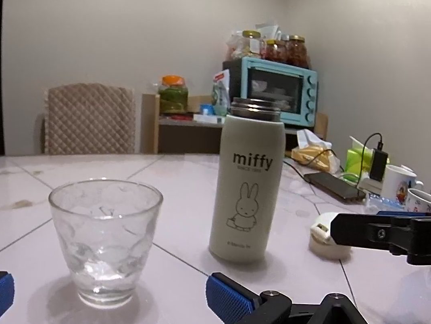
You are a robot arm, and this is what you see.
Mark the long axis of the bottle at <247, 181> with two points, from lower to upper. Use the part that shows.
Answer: <232, 261> and <256, 99>
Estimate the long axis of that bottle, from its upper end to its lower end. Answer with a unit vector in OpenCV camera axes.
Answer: (-0.12, 0.97, 0.20)
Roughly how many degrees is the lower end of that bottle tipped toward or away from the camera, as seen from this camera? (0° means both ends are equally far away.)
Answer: away by 15 degrees
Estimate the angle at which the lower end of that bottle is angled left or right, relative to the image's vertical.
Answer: left by 9 degrees
